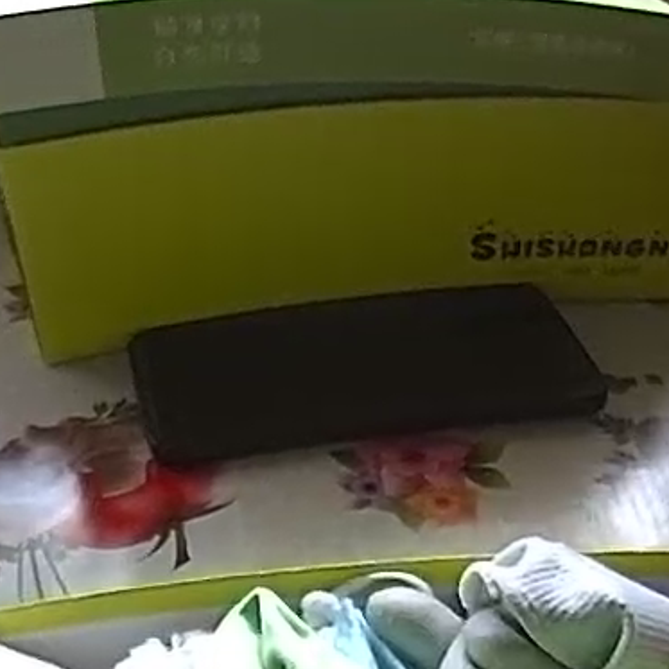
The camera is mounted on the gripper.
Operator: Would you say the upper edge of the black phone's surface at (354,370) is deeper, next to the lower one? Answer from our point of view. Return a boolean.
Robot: True
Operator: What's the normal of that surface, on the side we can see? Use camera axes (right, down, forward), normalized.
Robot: [-0.01, -0.81, -0.59]
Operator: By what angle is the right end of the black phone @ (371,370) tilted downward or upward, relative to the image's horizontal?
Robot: Upward by 7°
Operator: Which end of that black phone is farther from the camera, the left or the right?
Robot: The right end
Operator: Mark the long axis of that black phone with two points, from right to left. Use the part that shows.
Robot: (607,350) and (136,407)
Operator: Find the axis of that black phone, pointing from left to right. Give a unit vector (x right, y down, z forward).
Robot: [0.97, -0.15, 0.18]
